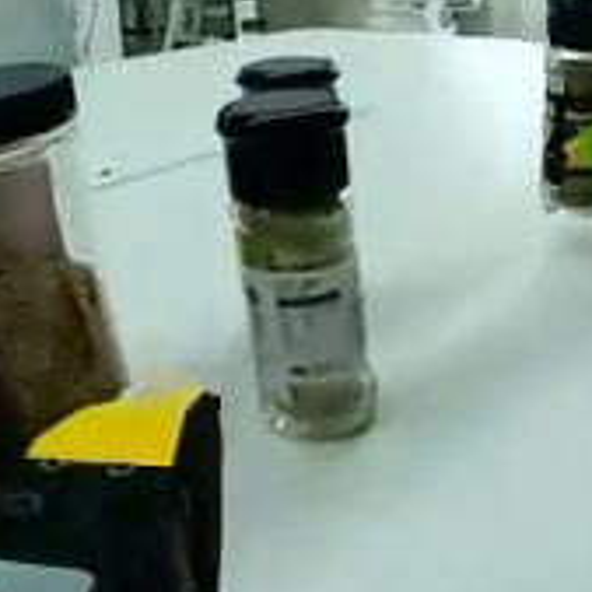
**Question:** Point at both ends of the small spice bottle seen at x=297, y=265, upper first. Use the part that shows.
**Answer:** x=285, y=90 and x=317, y=439

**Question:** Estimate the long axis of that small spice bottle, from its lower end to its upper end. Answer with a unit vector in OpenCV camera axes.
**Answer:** (-0.08, -0.90, -0.42)

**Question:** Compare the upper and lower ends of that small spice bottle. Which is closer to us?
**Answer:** Upper

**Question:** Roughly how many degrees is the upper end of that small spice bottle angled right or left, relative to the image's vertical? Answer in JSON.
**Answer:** {"direction": "left", "degrees": 5}

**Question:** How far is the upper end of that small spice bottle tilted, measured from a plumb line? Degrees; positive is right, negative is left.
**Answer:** 2

